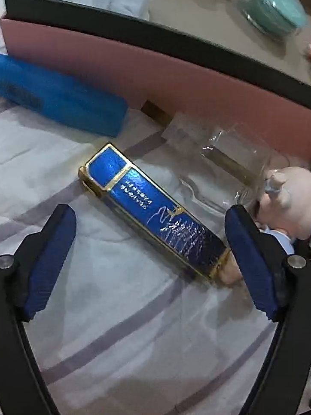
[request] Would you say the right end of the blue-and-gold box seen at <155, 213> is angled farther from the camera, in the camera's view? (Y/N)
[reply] Y
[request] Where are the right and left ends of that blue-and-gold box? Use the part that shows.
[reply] <221, 268> and <91, 156>
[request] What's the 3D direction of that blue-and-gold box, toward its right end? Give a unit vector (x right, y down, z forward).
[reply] (0.74, 0.66, 0.13)
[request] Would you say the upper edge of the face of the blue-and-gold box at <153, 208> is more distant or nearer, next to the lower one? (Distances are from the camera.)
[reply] More distant.
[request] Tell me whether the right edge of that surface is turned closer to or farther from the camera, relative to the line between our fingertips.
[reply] Farther.
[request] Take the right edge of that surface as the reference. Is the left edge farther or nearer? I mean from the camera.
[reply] Nearer.
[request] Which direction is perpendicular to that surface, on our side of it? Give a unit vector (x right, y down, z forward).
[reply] (0.31, -0.16, -0.94)
